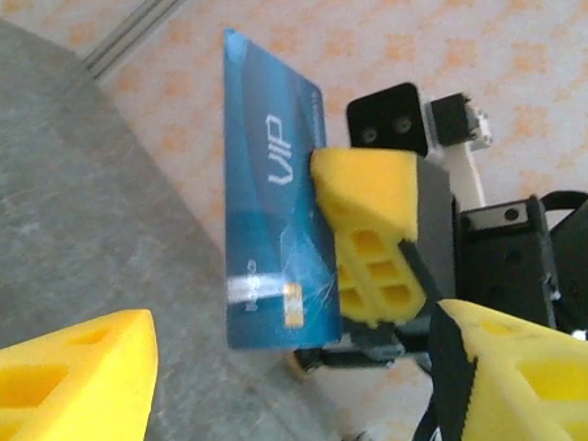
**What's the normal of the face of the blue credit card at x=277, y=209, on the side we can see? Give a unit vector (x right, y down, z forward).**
x=0.81, y=-0.15, z=-0.57

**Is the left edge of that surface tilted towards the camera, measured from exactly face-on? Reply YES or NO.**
YES

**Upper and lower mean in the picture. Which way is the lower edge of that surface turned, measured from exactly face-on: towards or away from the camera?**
Towards the camera

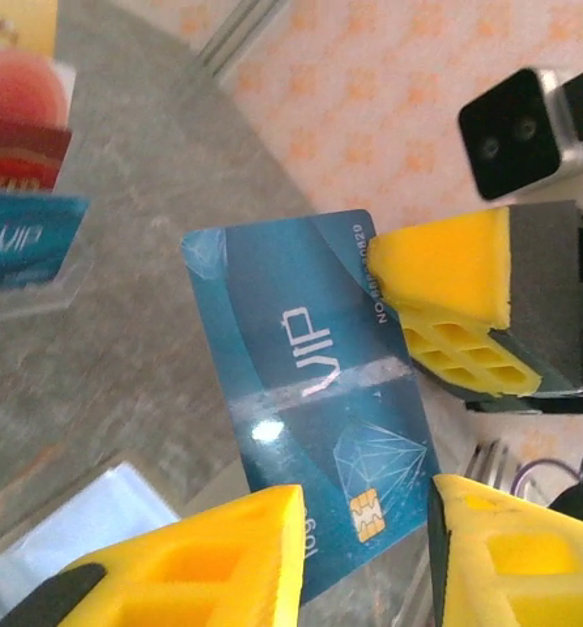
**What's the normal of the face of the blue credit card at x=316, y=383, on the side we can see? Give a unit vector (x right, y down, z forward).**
x=0.46, y=-0.14, z=-0.88

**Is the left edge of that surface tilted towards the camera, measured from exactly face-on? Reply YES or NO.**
YES

